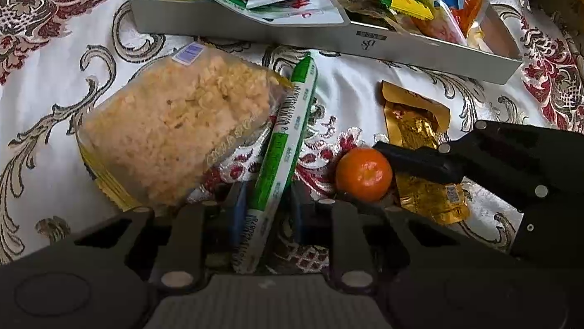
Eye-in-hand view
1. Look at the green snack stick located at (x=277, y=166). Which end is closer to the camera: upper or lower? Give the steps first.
Ends: upper (x=311, y=56); lower (x=242, y=274)
Axis, lower to upper (right, down, forward): (0.23, -0.81, 0.53)
Result: lower
